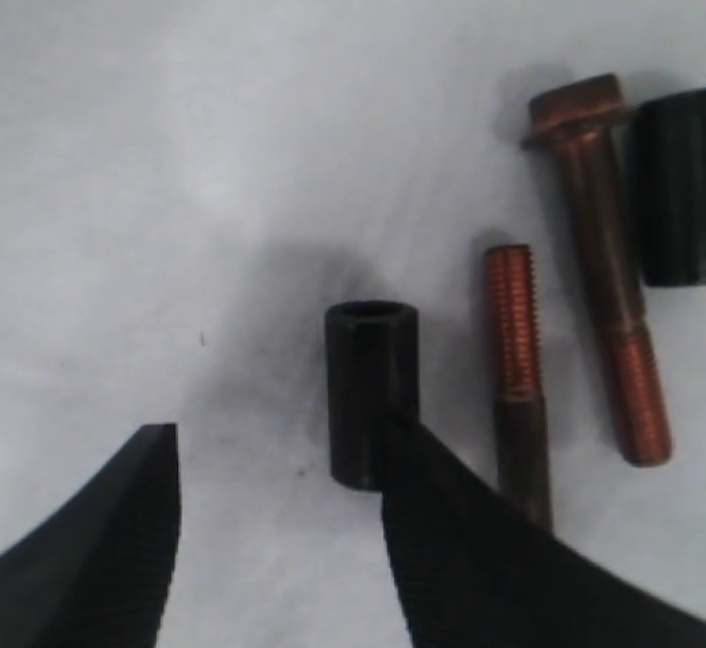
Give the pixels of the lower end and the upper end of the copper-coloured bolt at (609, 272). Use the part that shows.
(649, 466) and (571, 84)
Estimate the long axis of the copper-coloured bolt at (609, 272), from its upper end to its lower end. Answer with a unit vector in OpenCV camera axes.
x=0.23, y=0.96, z=0.17
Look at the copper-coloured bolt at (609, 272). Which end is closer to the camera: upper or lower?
The upper end.
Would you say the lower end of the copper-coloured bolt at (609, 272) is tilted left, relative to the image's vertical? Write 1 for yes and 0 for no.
0
